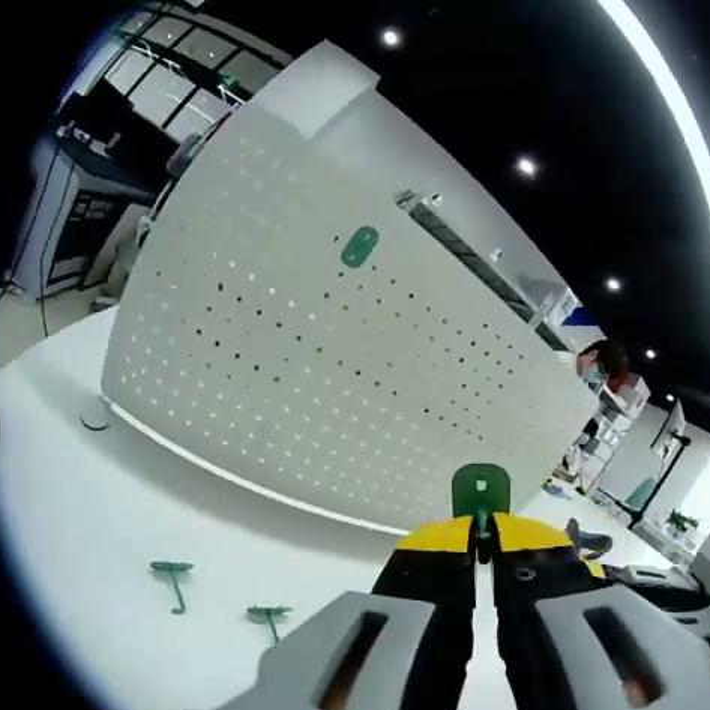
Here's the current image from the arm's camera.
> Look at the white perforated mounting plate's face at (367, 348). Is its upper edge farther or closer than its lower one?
Closer
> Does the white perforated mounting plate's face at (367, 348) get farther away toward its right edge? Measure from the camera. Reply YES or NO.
YES
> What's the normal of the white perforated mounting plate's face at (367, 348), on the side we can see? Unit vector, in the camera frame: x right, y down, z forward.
(0.15, 0.30, -0.94)
